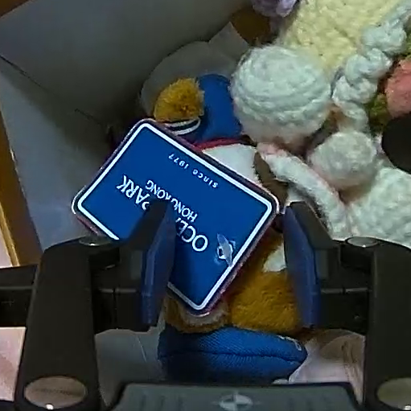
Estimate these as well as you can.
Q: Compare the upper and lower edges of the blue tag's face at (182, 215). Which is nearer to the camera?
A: the lower edge
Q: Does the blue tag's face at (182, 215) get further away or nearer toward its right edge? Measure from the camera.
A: nearer
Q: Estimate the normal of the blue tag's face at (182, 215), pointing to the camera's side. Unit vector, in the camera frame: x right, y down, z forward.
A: x=-0.39, y=-0.31, z=-0.86
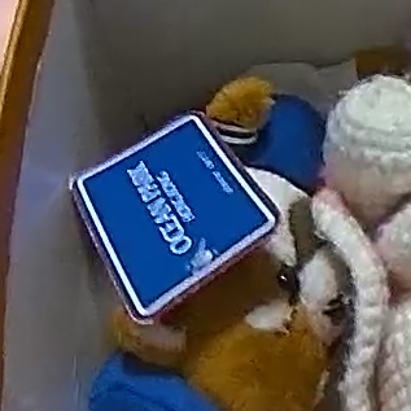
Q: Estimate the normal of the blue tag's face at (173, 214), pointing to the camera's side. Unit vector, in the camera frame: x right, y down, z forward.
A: x=-0.32, y=-0.70, z=-0.64
